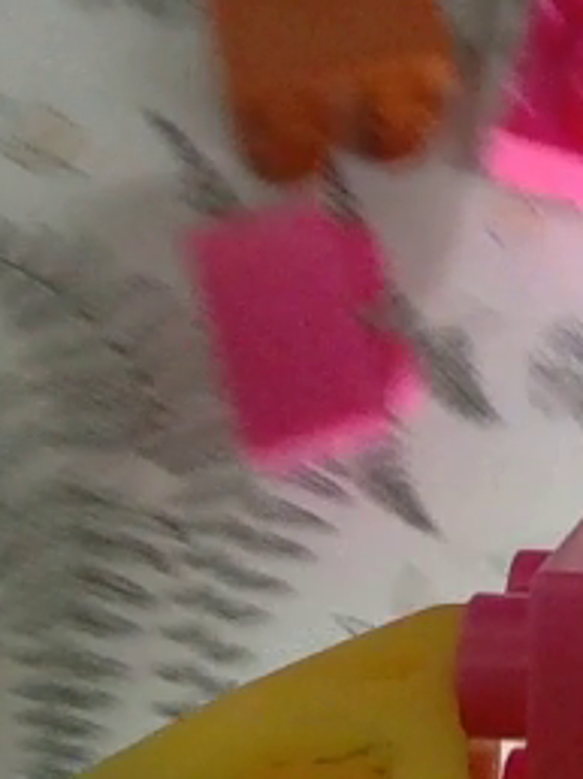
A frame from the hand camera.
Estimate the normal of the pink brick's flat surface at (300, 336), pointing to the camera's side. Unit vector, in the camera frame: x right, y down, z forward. [-0.08, -0.11, -0.99]
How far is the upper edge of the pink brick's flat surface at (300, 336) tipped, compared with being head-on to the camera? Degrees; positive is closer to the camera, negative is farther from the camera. -9
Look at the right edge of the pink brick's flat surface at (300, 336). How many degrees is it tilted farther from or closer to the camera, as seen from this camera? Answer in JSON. {"direction": "closer", "degrees": 4}
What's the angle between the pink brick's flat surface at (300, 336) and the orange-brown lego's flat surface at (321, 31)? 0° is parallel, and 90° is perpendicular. 1°
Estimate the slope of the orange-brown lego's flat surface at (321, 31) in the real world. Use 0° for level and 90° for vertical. 2°
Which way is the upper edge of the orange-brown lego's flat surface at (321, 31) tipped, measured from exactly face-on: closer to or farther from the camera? Farther
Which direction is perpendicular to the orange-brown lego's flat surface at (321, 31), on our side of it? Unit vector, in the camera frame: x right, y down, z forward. [-0.08, -0.12, -0.99]
